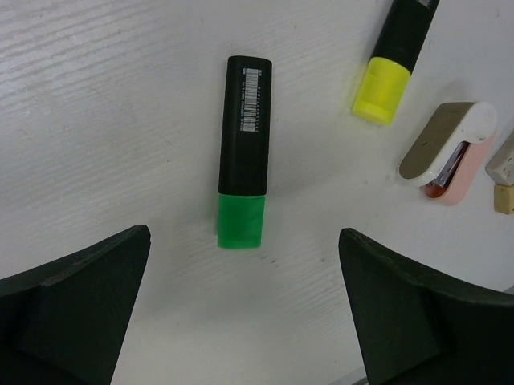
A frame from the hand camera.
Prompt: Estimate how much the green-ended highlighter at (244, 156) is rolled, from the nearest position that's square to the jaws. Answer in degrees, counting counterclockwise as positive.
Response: -2

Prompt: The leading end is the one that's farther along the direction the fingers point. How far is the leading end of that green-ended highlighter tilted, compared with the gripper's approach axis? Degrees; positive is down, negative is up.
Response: -51

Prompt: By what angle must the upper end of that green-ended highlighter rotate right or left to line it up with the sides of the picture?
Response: Turn it 2 degrees left.

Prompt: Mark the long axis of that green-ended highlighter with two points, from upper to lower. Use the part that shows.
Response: (246, 56) and (241, 249)

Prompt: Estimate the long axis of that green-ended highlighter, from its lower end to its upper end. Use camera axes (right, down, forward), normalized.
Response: (0.04, -0.98, -0.18)

